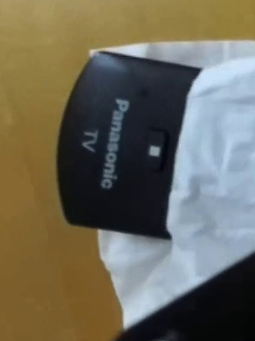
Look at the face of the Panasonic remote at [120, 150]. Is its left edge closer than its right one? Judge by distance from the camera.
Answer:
No.
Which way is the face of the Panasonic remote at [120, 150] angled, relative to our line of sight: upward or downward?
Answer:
Downward.
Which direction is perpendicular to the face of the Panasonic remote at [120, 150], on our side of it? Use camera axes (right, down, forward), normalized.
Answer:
[-0.35, 0.19, -0.92]
